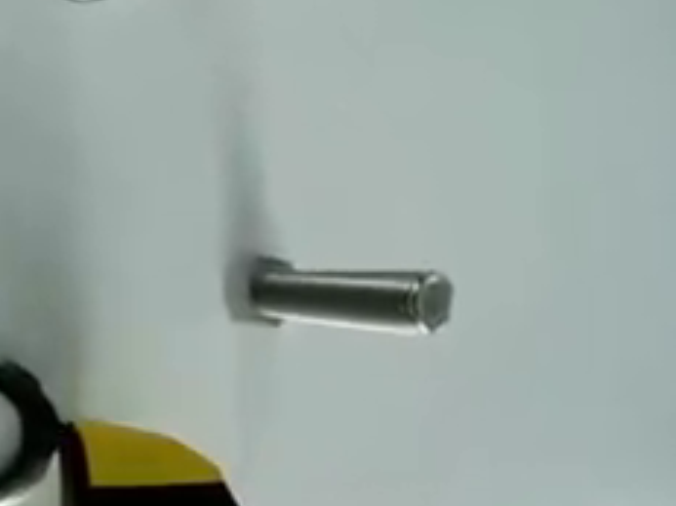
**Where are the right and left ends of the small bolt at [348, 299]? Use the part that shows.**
[451, 308] and [243, 288]

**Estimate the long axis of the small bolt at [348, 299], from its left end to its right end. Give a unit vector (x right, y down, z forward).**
x=0.57, y=0.00, z=-0.82

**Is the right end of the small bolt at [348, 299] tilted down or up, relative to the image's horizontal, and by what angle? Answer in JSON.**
{"direction": "down", "degrees": 6}

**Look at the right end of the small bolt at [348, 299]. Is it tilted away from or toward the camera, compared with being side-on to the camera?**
Toward

